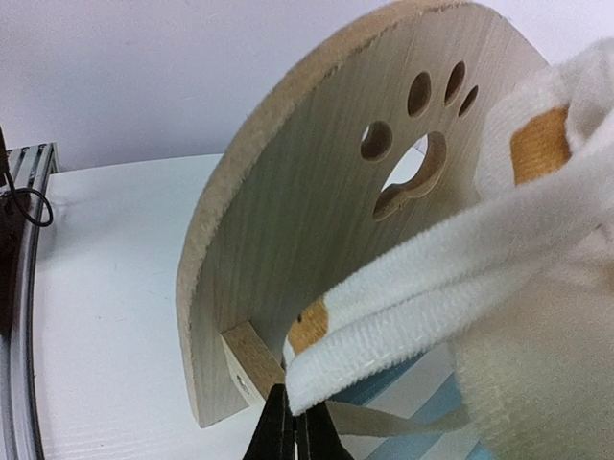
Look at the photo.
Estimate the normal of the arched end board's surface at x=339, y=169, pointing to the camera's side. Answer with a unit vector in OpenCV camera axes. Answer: x=0.59, y=0.60, z=-0.54
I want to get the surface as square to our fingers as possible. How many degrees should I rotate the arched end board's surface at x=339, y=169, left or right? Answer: Turn it left by 37 deg.
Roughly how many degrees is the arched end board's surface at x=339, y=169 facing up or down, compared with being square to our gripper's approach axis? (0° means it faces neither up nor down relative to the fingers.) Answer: Down by 21 deg.
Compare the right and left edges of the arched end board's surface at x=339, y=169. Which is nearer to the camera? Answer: The left edge.
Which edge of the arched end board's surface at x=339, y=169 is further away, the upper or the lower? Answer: The lower edge.
